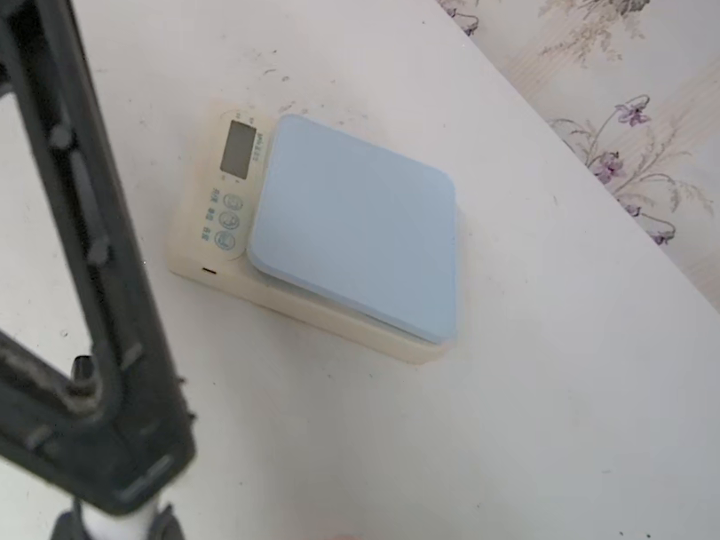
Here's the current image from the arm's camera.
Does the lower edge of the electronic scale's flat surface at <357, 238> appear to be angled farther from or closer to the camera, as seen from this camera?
closer
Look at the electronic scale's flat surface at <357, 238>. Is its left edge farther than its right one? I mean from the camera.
no
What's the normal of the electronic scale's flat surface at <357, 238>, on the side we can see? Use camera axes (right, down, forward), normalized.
x=0.47, y=-0.51, z=-0.72
